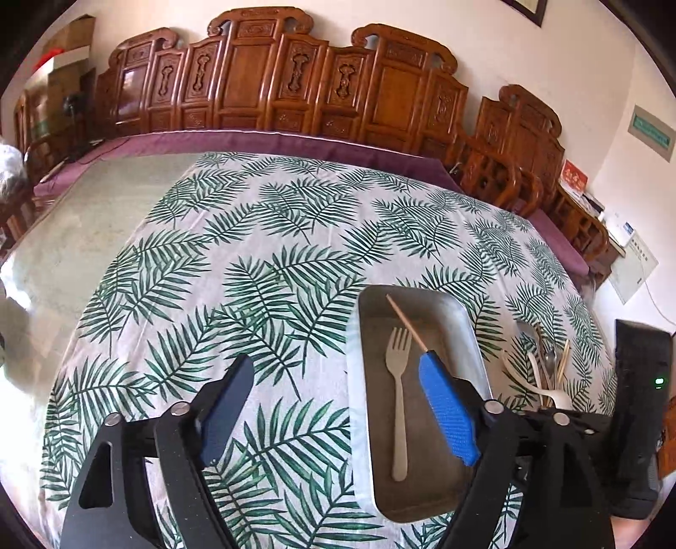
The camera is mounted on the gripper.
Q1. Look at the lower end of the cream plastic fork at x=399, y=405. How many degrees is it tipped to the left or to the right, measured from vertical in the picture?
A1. To the right by 2°

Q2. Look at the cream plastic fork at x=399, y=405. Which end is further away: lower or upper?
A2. The upper end

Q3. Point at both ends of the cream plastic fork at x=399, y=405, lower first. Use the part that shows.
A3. x=400, y=481 and x=395, y=328

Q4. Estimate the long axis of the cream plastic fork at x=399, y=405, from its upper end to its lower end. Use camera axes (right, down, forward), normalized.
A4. (-0.06, 0.71, -0.70)

